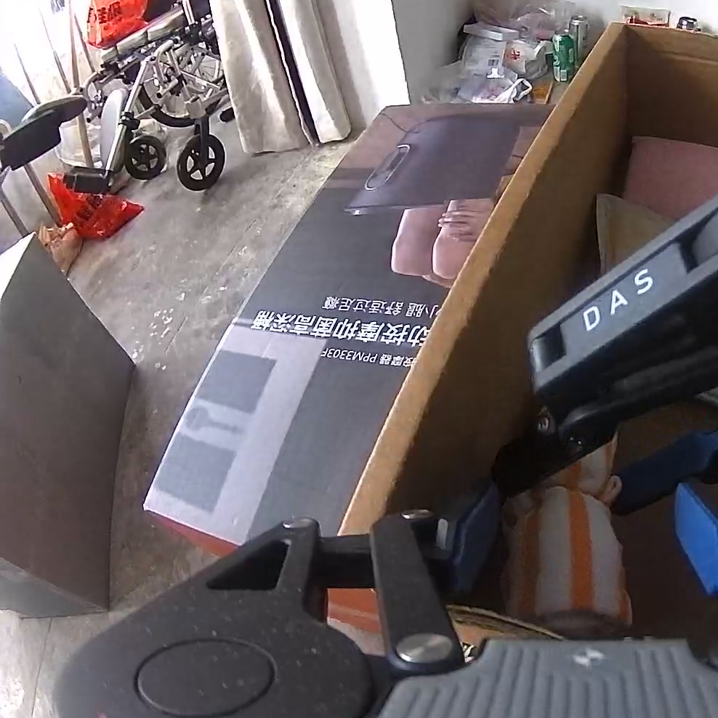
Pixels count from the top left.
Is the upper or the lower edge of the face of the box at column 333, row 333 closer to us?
The lower edge.
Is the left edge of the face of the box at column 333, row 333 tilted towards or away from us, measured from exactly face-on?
Away from us.
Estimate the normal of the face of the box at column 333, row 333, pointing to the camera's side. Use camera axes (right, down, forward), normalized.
(-0.30, -0.59, -0.74)
